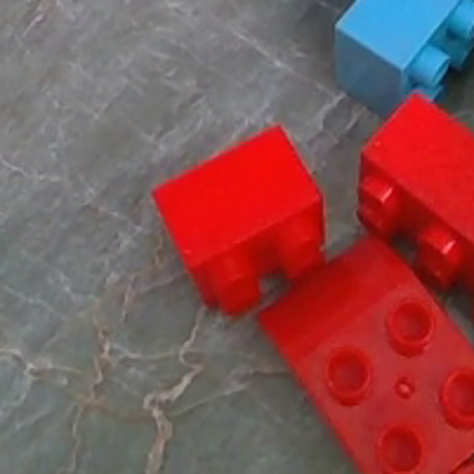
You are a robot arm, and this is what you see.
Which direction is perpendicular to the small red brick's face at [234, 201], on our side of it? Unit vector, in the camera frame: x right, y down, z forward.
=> (-0.11, -0.32, -0.94)
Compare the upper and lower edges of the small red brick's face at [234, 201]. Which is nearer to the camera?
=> Lower
